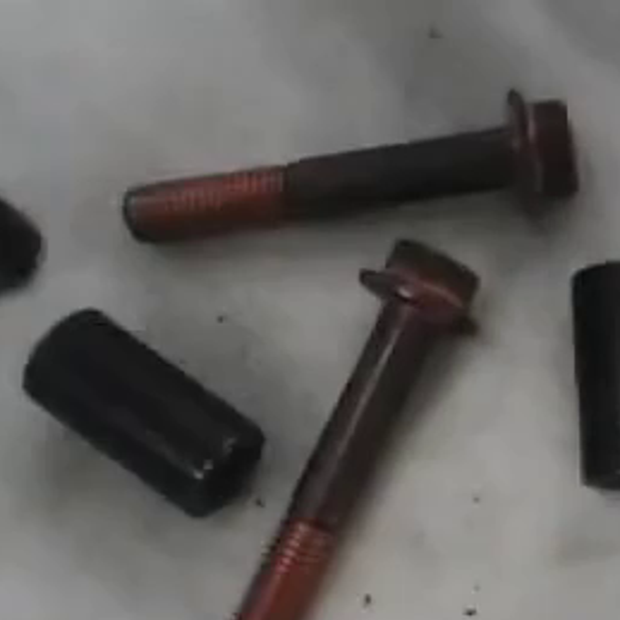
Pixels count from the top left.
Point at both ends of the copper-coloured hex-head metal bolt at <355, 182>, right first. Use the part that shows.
<574, 141> and <127, 223>
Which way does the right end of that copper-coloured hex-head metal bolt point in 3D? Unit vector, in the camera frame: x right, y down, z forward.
x=0.95, y=-0.18, z=-0.24
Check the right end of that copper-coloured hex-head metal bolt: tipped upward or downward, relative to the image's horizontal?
Up.
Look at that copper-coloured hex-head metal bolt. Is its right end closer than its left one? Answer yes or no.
Yes.
